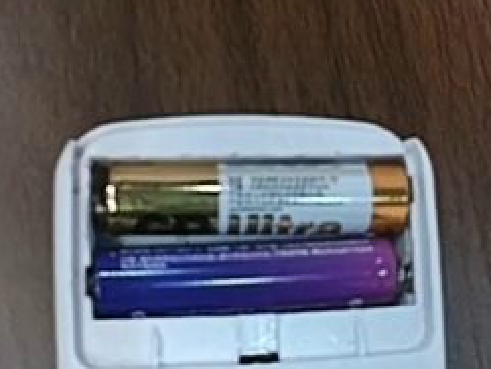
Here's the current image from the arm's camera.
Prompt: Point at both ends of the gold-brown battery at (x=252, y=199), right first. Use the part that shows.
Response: (x=411, y=196) and (x=94, y=200)

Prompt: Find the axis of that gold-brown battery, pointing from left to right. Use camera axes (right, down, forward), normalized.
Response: (0.99, -0.01, 0.10)

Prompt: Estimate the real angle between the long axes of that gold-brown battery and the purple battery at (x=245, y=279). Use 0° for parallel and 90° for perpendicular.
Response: 2°

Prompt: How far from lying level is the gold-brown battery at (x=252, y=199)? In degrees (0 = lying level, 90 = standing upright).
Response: 2°

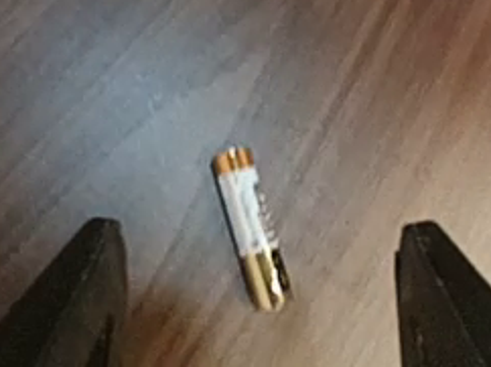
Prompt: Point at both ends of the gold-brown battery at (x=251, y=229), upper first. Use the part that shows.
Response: (x=228, y=148) and (x=275, y=310)

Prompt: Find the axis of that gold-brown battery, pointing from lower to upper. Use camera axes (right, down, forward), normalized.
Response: (-0.27, -0.96, 0.01)

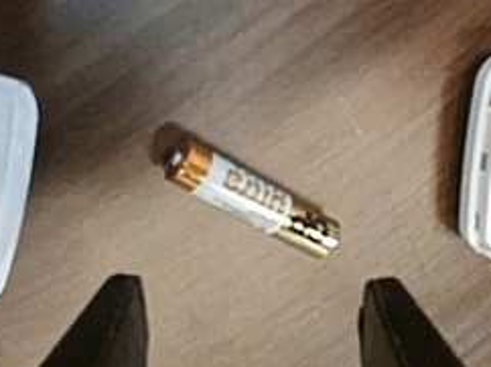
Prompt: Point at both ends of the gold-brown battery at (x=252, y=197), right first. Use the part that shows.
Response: (x=339, y=242) and (x=166, y=150)

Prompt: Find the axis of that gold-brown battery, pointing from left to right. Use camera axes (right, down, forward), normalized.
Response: (0.77, 0.43, 0.46)

